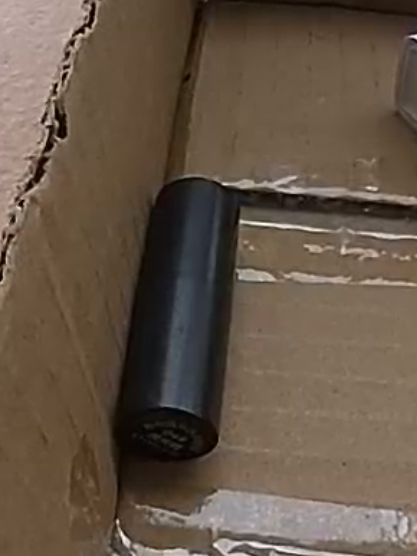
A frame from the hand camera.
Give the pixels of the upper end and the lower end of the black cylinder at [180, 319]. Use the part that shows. [198, 176] and [162, 462]
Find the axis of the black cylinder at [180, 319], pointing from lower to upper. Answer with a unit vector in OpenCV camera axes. [0.08, -0.76, 0.64]
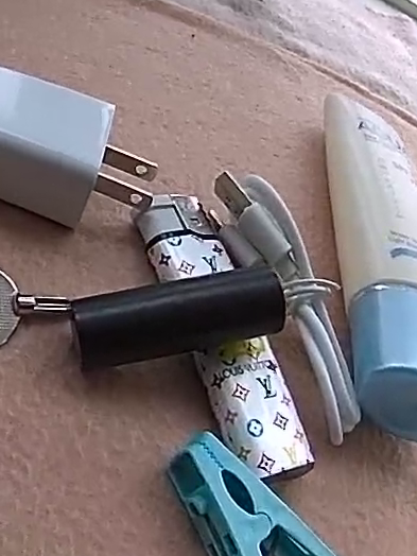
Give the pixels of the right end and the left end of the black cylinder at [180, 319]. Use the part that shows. [284, 298] and [75, 340]
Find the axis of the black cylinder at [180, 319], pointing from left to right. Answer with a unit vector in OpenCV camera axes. [0.92, -0.18, 0.35]
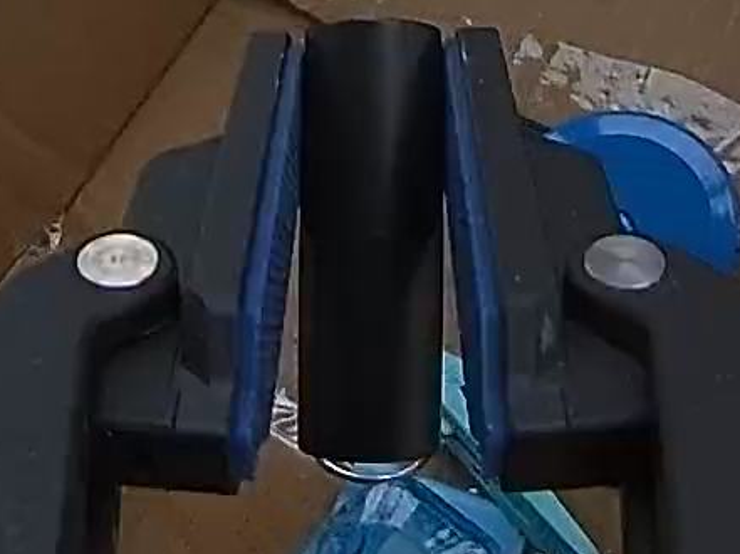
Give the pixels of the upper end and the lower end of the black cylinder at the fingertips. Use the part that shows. [371, 22] and [371, 467]
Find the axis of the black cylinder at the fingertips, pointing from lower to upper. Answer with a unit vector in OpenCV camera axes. [0.00, -0.98, -0.21]
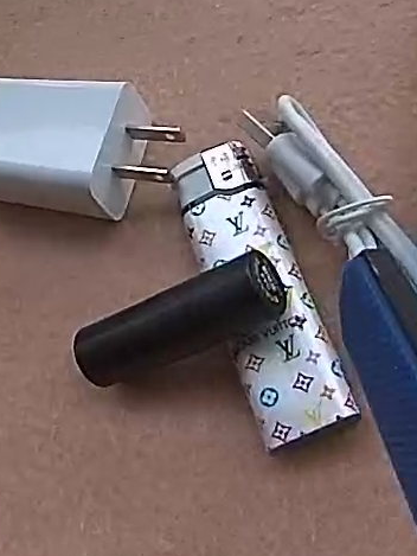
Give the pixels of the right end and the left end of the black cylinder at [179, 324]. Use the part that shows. [281, 279] and [76, 365]
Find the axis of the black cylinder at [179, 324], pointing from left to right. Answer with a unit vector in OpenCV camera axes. [0.84, -0.38, -0.39]
